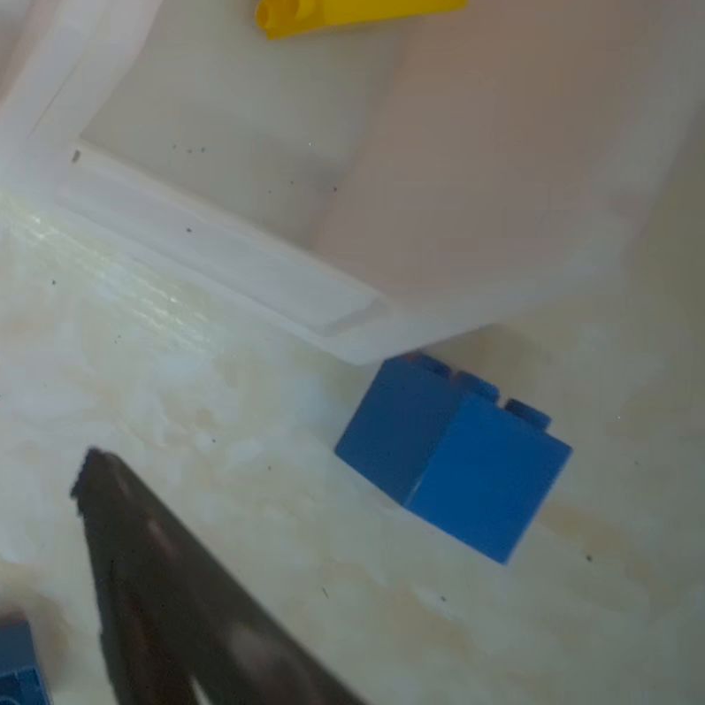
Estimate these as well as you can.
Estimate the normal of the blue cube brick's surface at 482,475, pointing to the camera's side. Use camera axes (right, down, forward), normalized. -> [0.52, 0.27, -0.81]
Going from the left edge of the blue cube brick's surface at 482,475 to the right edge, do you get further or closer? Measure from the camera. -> further
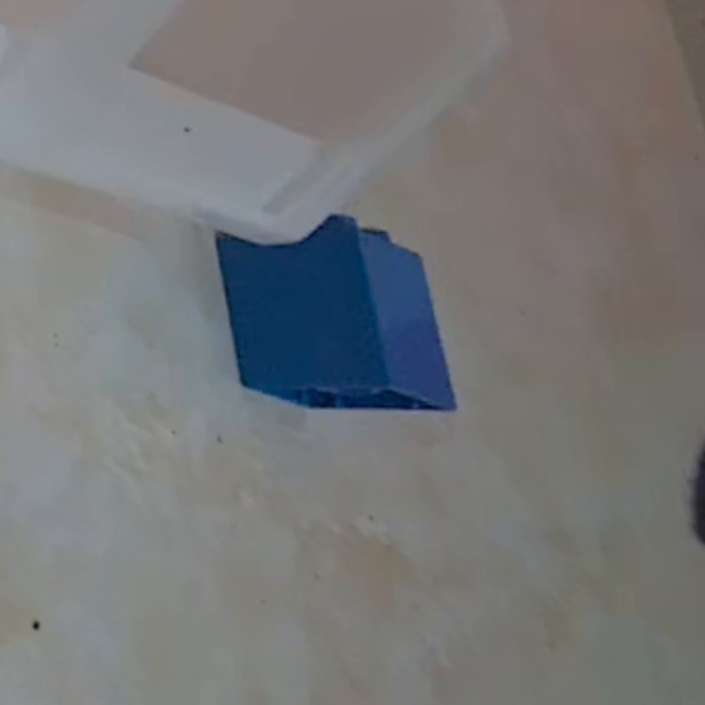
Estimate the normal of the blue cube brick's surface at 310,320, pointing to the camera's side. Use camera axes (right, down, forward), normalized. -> [-0.40, -0.10, -0.91]
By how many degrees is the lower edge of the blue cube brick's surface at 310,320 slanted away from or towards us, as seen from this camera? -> towards us by 7°
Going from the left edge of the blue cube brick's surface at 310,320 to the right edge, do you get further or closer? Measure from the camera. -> closer
